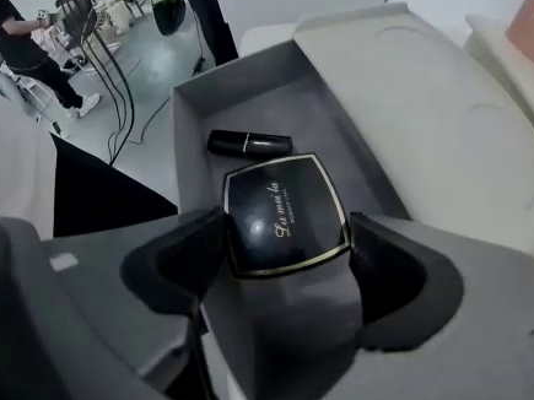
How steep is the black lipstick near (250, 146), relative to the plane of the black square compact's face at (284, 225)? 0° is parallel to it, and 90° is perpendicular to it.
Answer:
2 deg
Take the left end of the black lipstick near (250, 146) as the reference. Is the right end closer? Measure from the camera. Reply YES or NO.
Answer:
YES
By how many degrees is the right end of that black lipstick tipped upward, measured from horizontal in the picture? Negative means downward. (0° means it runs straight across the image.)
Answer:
-5
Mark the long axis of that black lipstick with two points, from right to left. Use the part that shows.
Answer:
(292, 149) and (207, 142)
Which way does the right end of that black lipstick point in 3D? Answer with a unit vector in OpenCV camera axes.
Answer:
(0.98, 0.12, -0.19)
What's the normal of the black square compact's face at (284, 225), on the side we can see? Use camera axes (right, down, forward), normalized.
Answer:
(-0.13, -0.15, -0.98)
